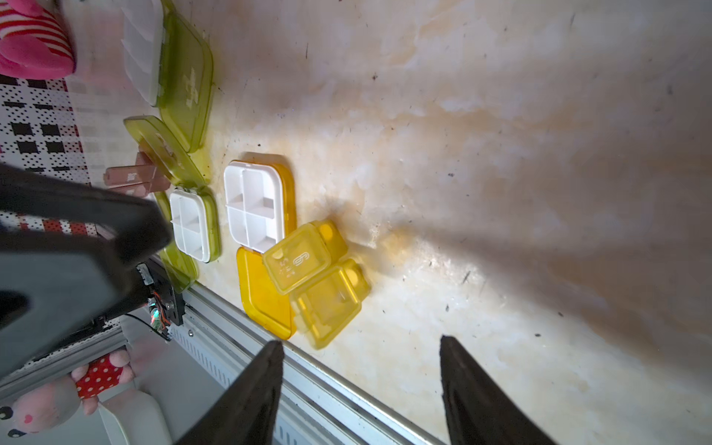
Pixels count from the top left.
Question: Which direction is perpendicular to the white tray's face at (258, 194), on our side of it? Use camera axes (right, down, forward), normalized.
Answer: [-0.57, 0.23, -0.79]

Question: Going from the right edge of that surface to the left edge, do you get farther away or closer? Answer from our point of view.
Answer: farther away

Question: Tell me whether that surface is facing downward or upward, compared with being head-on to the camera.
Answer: down

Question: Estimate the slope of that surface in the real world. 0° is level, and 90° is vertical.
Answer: 2 degrees

